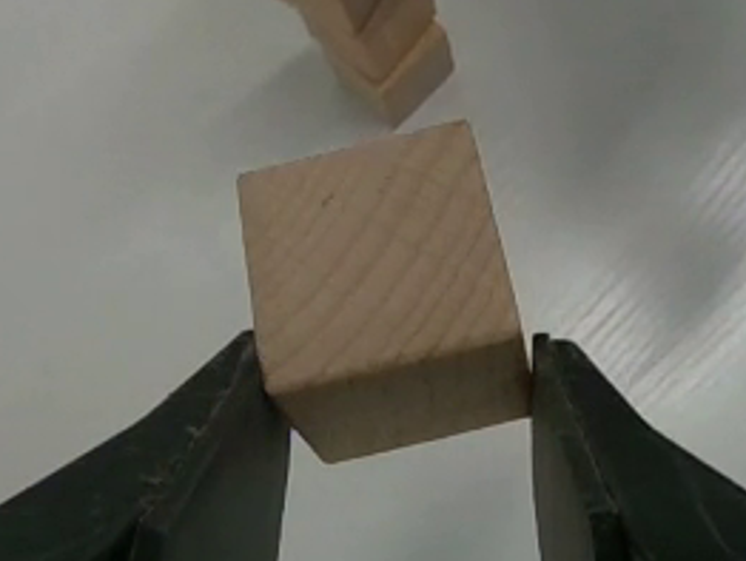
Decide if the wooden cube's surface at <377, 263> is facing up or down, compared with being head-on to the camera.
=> Up
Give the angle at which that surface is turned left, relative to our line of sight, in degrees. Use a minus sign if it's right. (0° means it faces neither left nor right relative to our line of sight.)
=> 11
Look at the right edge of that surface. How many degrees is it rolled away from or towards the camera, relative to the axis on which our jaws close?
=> Towards by 6°
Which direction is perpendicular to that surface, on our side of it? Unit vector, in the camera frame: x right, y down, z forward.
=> (-0.17, -0.42, -0.89)
